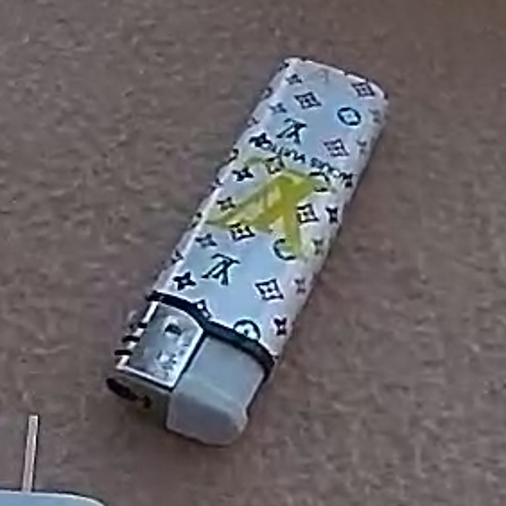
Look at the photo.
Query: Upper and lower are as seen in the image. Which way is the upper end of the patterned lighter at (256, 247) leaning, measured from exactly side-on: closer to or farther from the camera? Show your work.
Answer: Ends: upper (349, 69); lower (160, 424)
Axis, lower to upper (right, down, forward): (0.38, -0.70, 0.61)
Result: farther
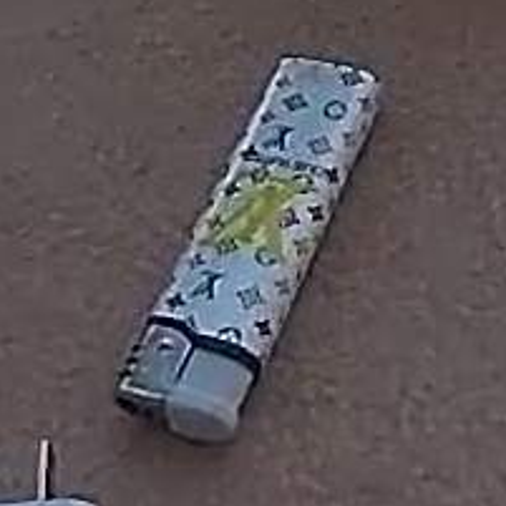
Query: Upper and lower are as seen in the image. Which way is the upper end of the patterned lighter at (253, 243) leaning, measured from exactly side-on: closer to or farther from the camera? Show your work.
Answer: Ends: upper (345, 58); lower (163, 429)
Axis, lower to upper (right, down, forward): (0.38, -0.78, 0.49)
Result: farther
